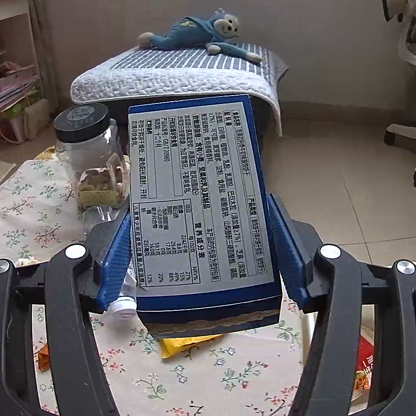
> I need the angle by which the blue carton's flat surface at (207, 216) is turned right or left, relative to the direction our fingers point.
left by 2 degrees
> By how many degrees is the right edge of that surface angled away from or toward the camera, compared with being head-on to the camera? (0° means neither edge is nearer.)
toward by 1 degree
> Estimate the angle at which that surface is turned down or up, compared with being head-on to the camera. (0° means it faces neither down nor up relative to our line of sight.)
up by 7 degrees
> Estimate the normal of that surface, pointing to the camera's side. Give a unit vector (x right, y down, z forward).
[-0.01, -0.15, -0.99]
